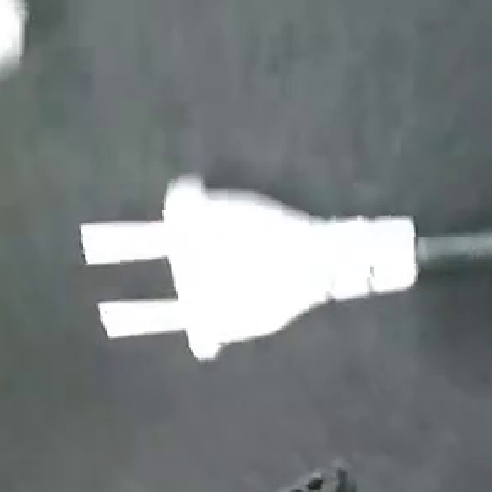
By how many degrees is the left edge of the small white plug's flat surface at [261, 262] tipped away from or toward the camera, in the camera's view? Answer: 13° away.
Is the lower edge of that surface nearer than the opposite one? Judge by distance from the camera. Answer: Nope.
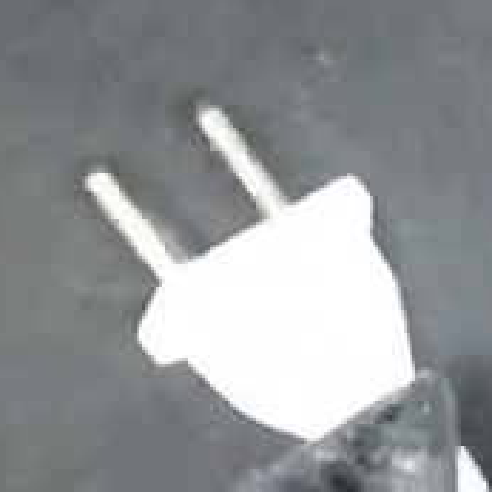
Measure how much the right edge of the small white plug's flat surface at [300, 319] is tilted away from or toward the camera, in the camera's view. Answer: 9° toward.
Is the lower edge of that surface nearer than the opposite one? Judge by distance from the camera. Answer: Nope.
